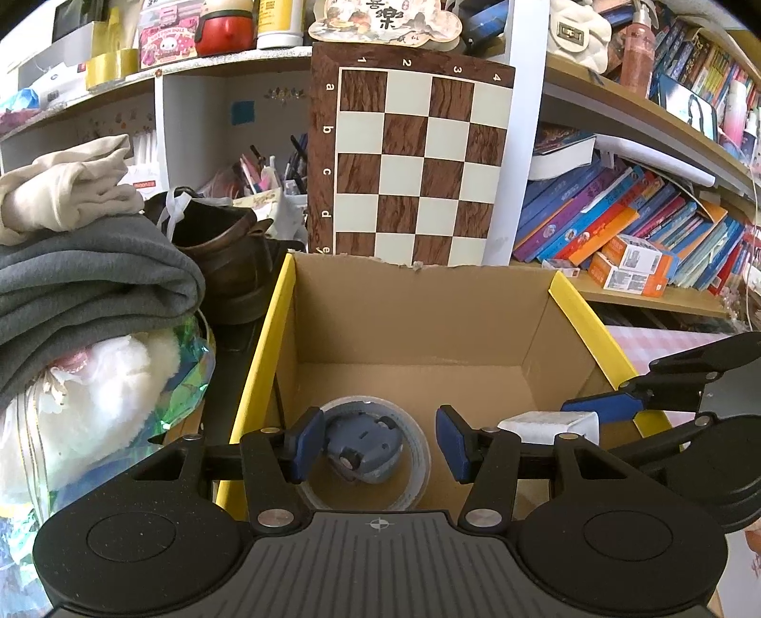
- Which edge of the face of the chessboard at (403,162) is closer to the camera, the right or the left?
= left
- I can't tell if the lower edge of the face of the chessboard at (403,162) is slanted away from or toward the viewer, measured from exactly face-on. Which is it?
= away
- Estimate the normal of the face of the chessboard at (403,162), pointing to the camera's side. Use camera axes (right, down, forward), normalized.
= [0.08, 0.56, -0.83]
